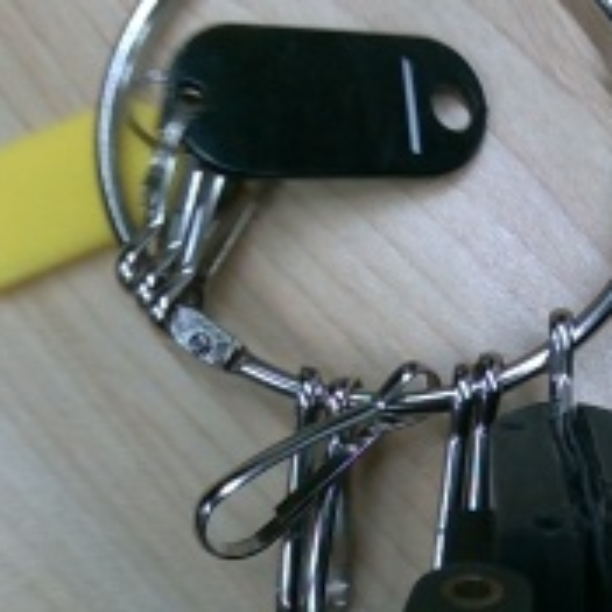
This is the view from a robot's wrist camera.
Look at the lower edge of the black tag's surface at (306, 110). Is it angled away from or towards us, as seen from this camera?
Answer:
Towards us.
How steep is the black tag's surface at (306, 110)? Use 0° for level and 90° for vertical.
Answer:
11 degrees.
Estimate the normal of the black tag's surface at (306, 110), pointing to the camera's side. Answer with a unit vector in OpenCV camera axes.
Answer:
x=-0.02, y=-0.10, z=-0.99
